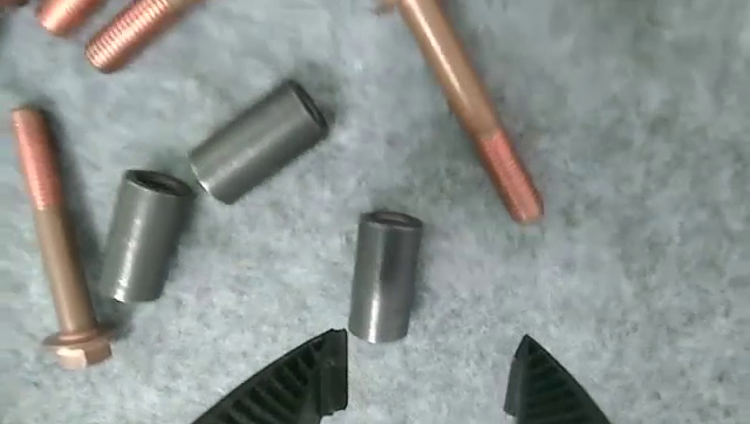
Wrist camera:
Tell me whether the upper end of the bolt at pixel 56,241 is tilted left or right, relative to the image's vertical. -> Left.
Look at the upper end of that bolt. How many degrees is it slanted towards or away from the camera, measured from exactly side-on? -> Towards the camera by 5°.
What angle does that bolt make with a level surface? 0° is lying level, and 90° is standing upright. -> 6°.
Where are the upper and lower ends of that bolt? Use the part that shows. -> 25,107 and 86,367
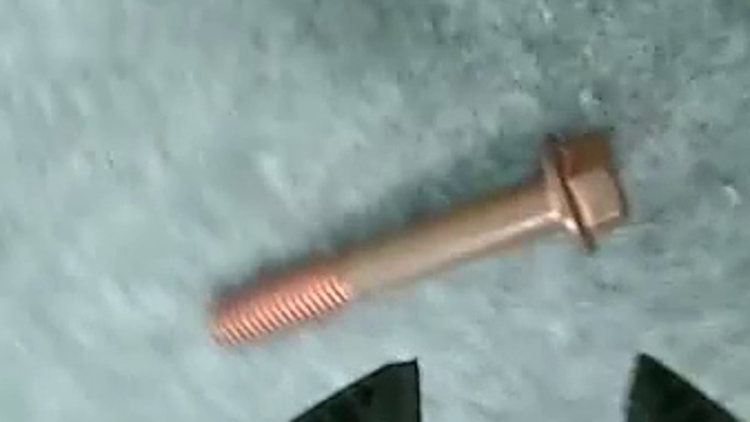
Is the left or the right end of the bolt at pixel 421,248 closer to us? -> The right end.
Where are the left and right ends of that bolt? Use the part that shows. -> 209,328 and 626,170
